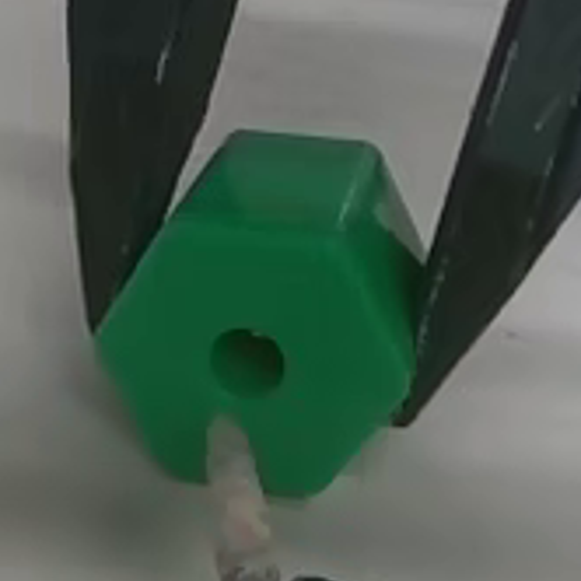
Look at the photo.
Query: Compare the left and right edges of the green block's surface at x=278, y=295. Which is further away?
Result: Left.
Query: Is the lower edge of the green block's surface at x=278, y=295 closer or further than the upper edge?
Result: Further.
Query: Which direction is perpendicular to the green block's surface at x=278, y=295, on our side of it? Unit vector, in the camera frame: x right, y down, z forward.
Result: [-0.15, 0.47, -0.87]
